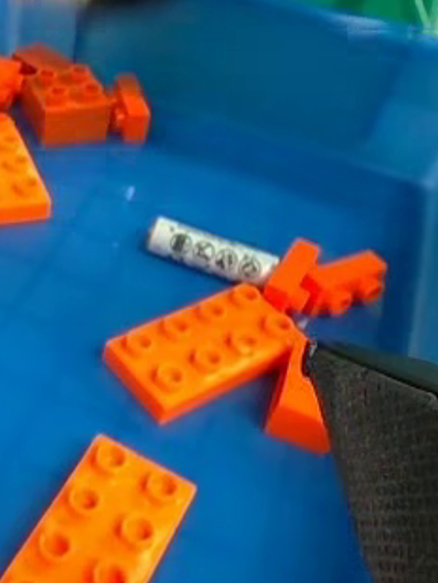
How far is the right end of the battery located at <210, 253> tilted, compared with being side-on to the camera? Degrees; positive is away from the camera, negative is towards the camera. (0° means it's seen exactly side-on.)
-5
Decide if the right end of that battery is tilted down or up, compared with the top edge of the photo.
down
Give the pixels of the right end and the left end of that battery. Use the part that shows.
<273, 275> and <149, 232>
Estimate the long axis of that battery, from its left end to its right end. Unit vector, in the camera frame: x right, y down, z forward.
x=0.93, y=0.35, z=-0.07
